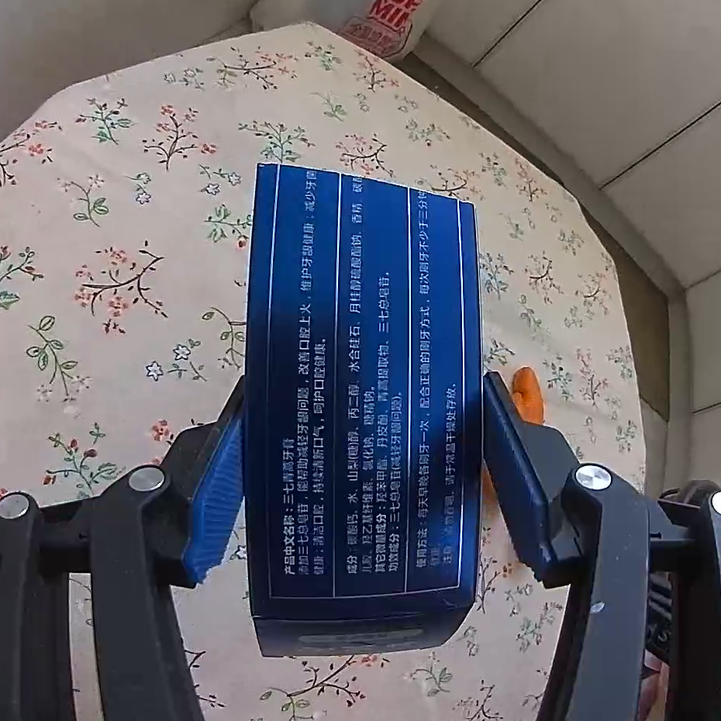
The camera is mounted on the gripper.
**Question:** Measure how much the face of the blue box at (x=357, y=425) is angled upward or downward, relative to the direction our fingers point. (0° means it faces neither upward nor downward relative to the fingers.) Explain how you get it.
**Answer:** Normal (right, down, forward): (0.20, -0.10, -0.97)
Fingers: (0.01, -0.44, 0.90)
Result: 32 deg up

